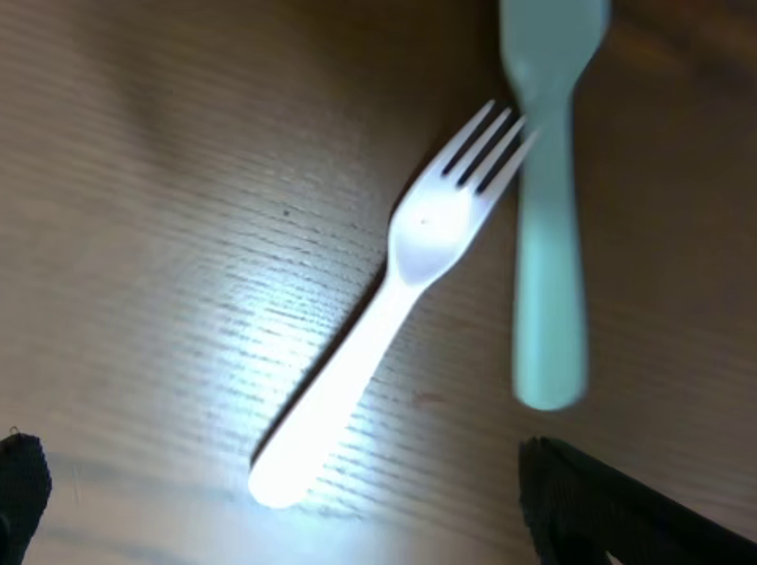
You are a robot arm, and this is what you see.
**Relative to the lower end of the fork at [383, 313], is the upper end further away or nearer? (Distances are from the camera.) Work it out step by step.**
Ends: upper [506, 109]; lower [264, 506]
Axis, lower to upper (right, down, forward): [0.49, -0.84, -0.25]
Result: nearer

